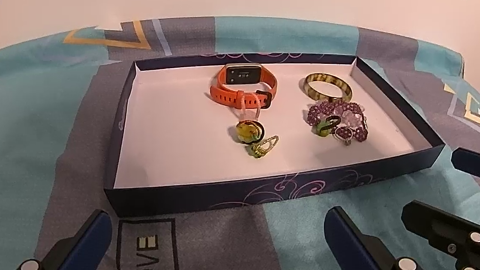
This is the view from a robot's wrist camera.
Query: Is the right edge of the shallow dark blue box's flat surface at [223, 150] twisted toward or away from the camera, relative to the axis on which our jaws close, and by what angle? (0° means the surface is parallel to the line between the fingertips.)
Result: 0 deg
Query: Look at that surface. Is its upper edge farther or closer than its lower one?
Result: farther
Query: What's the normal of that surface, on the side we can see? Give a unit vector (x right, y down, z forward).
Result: x=0.08, y=-0.74, z=-0.67
